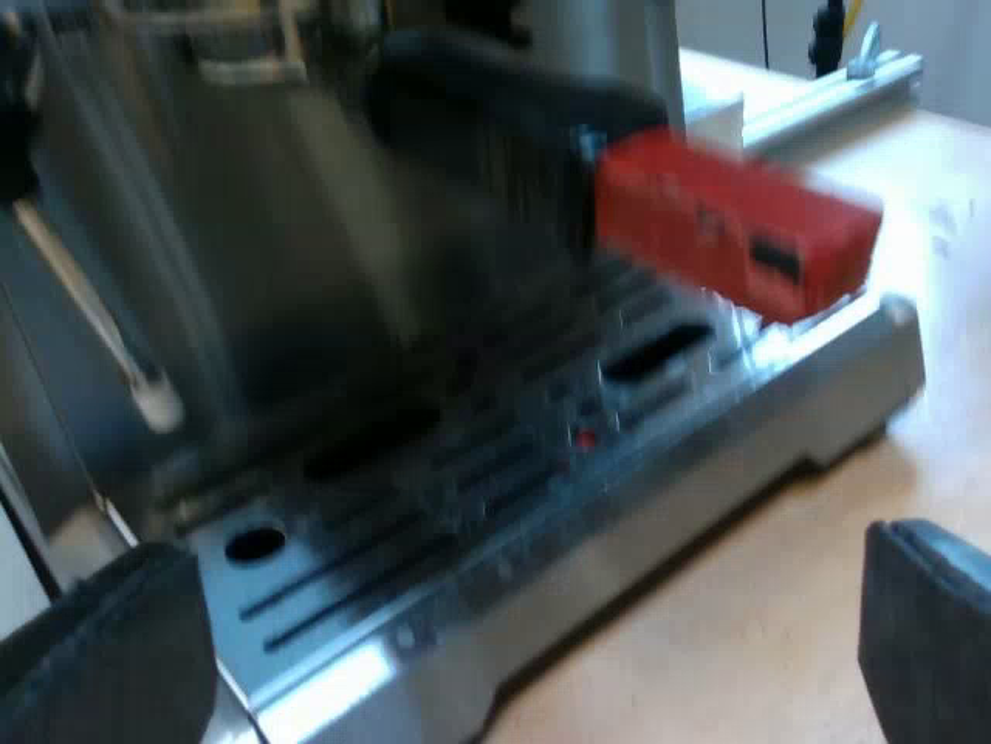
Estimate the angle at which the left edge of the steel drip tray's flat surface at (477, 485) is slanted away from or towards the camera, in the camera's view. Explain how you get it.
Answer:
Normal (right, down, forward): (-0.08, -0.82, -0.57)
Result: Away by 8°.
